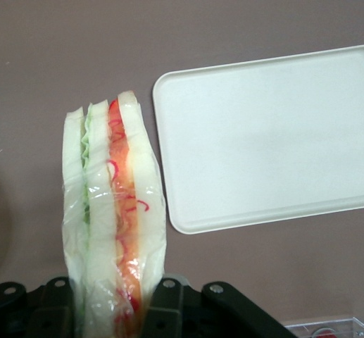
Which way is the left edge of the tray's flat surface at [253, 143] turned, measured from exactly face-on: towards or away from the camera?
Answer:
towards
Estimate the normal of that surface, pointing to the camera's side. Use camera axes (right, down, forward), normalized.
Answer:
[0.18, 0.08, -0.98]
